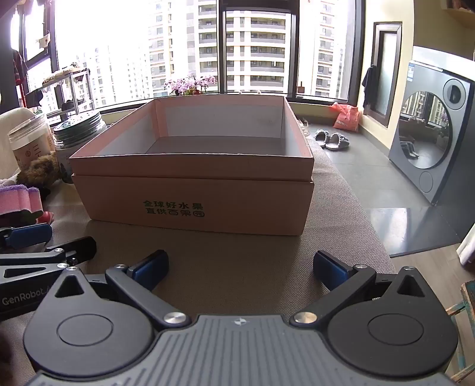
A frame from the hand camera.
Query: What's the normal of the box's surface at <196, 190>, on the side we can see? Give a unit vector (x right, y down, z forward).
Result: [-0.08, 0.57, -0.82]
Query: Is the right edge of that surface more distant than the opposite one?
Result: no
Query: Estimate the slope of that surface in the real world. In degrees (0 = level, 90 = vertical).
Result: 88 degrees
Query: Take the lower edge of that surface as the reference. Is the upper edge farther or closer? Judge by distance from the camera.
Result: closer
